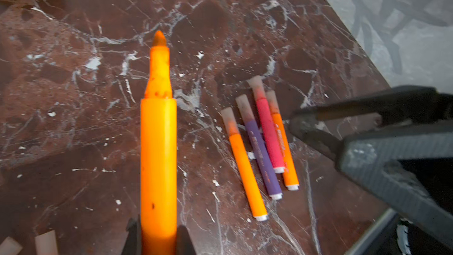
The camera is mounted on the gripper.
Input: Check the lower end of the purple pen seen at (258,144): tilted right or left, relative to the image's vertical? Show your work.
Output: Ends: lower (277,199); upper (240,95)
Result: right
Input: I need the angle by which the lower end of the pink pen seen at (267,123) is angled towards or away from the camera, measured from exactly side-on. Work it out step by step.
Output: Ends: lower (280,173); upper (255,76)
Axis, upper to lower (right, down, forward): x=0.17, y=0.93, z=-0.32
Result: 18° towards
